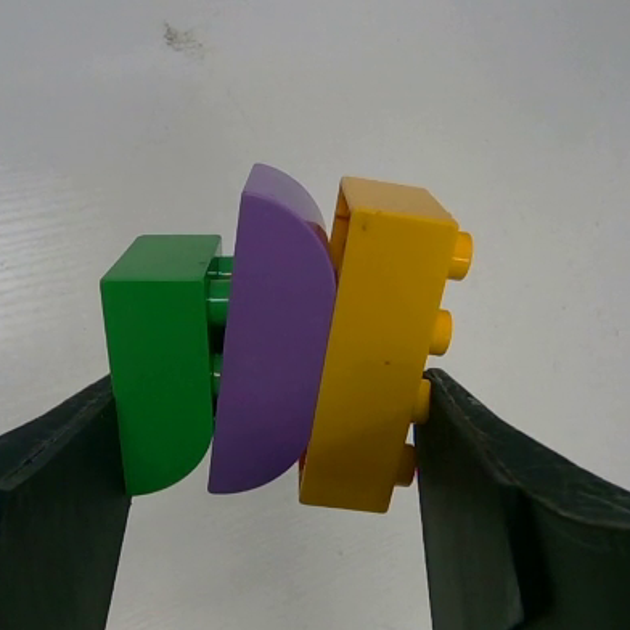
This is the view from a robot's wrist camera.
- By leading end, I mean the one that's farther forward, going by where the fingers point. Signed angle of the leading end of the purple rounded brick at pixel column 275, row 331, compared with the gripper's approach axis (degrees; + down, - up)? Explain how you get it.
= Ends: upper column 294, row 168; lower column 256, row 497
Axis, lower to upper (right, down, forward): (0.13, -0.93, -0.34)
Fingers: (-0.02, -0.78, 0.63)
Result: -59
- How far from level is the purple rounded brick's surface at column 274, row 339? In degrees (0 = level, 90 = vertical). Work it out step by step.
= Normal (right, down, forward): (0.03, 0.36, -0.93)
Up: (0.38, -0.13, -0.92)
Result: 34°
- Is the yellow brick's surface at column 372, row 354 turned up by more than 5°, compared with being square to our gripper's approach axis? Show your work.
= Normal (right, down, forward): (0.02, 0.37, -0.93)
Fingers: (-0.02, -0.78, 0.63)
Result: yes
